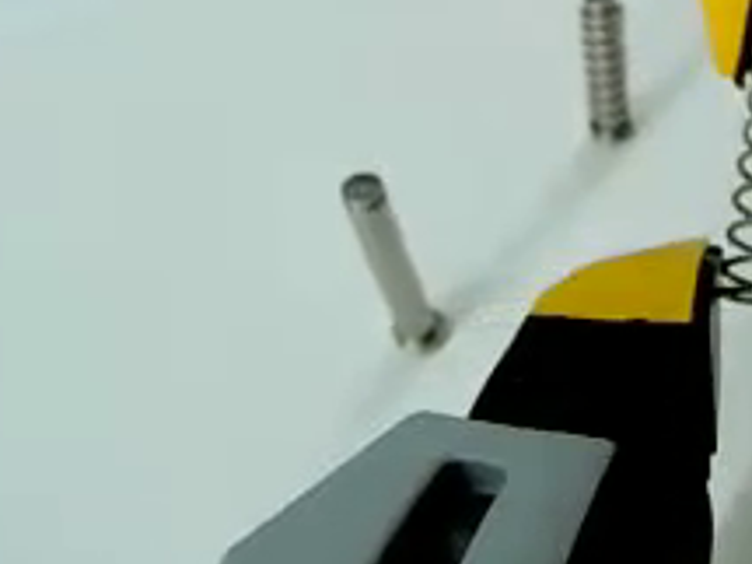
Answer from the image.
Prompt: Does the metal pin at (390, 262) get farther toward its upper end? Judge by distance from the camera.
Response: no

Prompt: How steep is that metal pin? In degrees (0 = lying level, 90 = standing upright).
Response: 90 deg

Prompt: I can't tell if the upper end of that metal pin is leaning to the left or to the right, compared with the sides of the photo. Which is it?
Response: left

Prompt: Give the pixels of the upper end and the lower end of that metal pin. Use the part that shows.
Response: (357, 173) and (427, 349)

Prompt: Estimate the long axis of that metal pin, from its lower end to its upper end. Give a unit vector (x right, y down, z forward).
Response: x=-0.26, y=-0.65, z=-0.71

